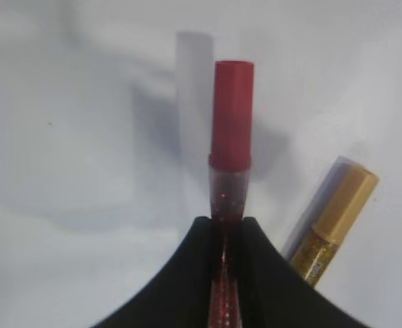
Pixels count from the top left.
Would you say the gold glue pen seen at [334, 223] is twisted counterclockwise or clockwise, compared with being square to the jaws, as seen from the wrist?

Clockwise

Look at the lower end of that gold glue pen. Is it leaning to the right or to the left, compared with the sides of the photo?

To the left

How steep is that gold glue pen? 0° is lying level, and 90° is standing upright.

1 degree

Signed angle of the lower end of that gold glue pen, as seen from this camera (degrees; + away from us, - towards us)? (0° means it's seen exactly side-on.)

17

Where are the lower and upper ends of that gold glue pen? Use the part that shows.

[300, 277] and [368, 169]

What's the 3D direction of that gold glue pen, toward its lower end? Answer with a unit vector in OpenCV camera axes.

(-0.40, 0.86, 0.32)

